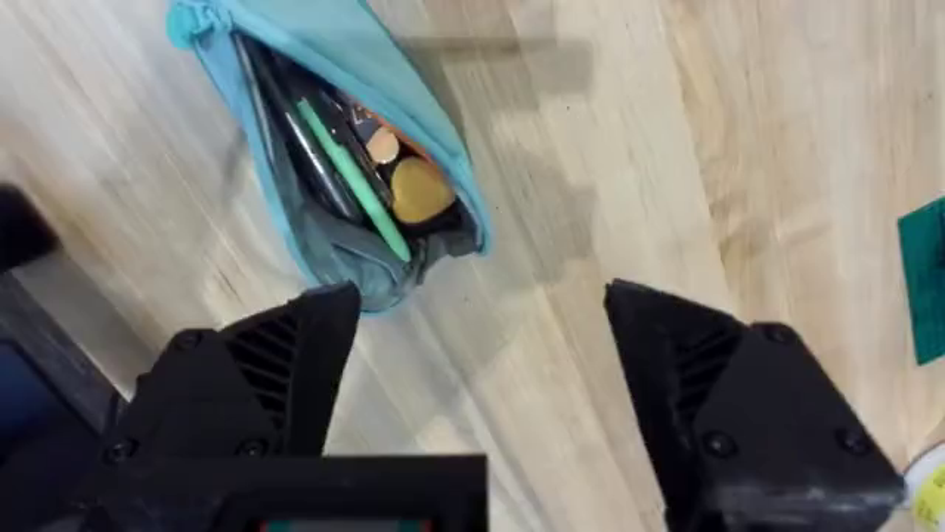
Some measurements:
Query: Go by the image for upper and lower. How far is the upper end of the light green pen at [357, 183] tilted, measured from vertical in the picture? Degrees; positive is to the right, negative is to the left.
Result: -34
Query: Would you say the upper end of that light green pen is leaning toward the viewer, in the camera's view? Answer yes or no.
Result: yes
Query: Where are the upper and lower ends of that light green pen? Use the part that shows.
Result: [300, 98] and [409, 261]
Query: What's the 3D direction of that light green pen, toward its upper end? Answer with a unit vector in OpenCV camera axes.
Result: [-0.46, -0.76, -0.46]
